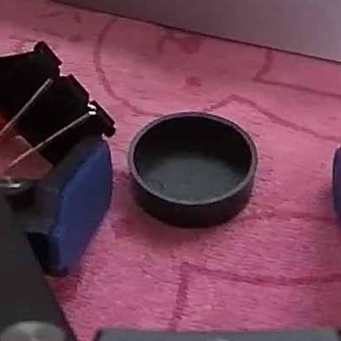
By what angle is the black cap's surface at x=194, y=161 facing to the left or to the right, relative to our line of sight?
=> To the left by 2 degrees.
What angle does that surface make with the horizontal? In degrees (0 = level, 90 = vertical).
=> 47 degrees.
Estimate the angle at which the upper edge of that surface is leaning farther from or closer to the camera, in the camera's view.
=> Closer to the camera by 3 degrees.
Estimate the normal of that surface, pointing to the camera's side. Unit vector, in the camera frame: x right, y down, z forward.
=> (-0.08, 0.06, -0.99)
